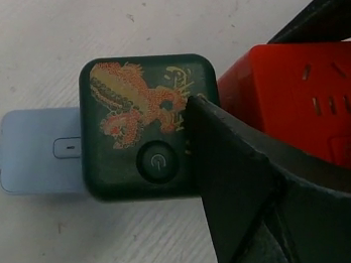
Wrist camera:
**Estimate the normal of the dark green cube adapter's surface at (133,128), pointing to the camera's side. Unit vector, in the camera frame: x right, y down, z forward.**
[0.13, -0.18, -0.97]

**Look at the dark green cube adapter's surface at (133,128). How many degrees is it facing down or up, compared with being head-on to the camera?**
up by 11 degrees

